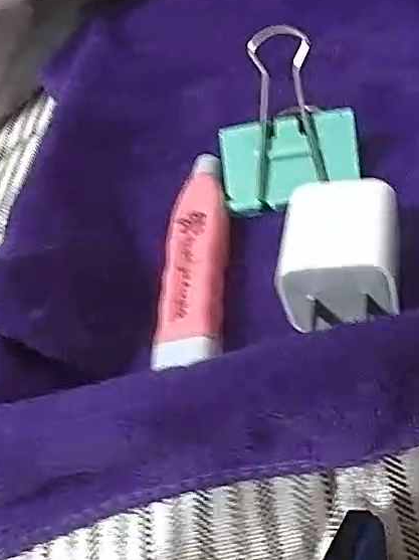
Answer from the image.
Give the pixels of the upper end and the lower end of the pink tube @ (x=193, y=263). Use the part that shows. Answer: (x=204, y=155) and (x=189, y=371)
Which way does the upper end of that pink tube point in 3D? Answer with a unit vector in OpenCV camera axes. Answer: (0.02, -0.74, 0.67)
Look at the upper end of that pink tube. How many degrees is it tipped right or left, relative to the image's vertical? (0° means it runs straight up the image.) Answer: right by 4 degrees
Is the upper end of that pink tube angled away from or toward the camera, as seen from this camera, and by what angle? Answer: away by 45 degrees
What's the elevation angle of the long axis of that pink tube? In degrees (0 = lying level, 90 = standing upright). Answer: 1 degree
